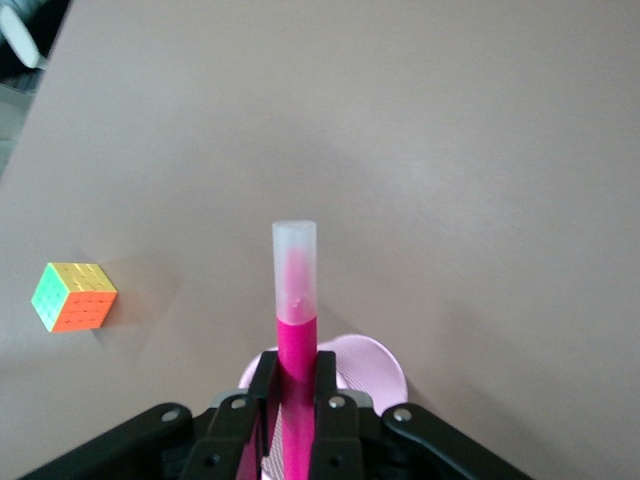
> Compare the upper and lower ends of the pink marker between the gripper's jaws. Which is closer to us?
the upper end
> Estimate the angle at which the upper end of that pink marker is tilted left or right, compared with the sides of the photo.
left by 1°
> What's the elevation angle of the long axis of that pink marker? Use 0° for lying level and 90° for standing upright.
17°
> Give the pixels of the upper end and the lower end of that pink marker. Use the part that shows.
(x=296, y=221) and (x=299, y=479)
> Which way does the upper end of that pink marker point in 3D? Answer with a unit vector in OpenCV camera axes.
(0.01, -0.97, -0.24)
